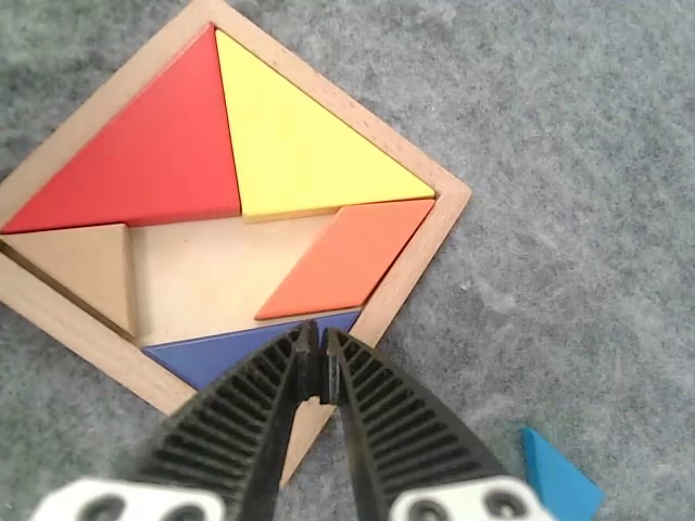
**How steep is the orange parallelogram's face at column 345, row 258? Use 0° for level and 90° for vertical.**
1°

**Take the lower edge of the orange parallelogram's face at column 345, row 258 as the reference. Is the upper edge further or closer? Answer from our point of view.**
further

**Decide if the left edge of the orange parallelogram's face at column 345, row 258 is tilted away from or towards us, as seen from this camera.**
towards

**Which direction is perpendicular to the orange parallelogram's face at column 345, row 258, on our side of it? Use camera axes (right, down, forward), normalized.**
[0.19, -0.21, -0.96]

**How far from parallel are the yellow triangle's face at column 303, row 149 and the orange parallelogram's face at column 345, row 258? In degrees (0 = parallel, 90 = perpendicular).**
2°

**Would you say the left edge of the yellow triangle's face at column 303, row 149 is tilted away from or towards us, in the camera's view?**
towards

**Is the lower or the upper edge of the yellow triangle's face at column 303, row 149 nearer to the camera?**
lower

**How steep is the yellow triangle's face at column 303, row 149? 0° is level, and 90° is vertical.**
0°

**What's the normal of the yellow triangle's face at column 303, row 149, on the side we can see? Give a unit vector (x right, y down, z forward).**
[0.22, -0.21, -0.95]

